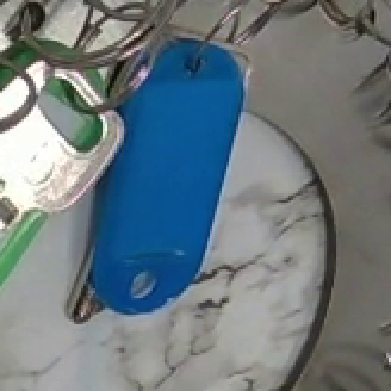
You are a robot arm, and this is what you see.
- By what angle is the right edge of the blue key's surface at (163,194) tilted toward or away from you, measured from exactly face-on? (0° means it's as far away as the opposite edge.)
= 33 deg away
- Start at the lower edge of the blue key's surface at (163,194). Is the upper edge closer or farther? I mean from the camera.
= Closer
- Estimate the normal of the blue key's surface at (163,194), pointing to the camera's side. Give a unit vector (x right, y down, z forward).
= [0.53, 0.38, -0.76]
